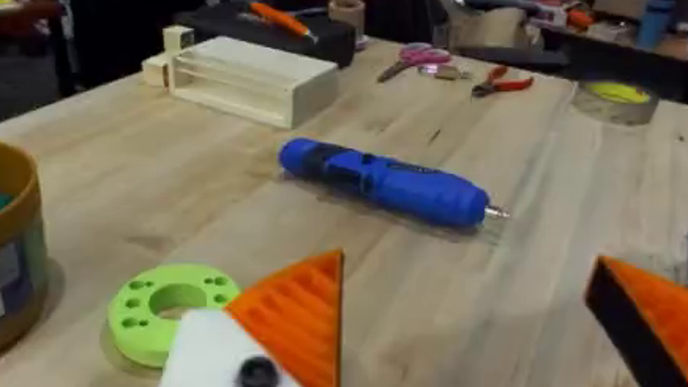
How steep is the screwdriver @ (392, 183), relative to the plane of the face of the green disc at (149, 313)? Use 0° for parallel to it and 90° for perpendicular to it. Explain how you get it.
Ends: left (280, 150); right (507, 218)
Axis, right to left (right, down, forward): (-0.88, -0.28, 0.39)
Other normal: (0.08, -0.86, -0.50)
Result: 1 degree
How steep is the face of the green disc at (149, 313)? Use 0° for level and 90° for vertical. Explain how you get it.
Normal (right, down, forward): (0.08, -0.86, -0.50)
Up: (0.09, -0.86, -0.50)
Result: 1 degree
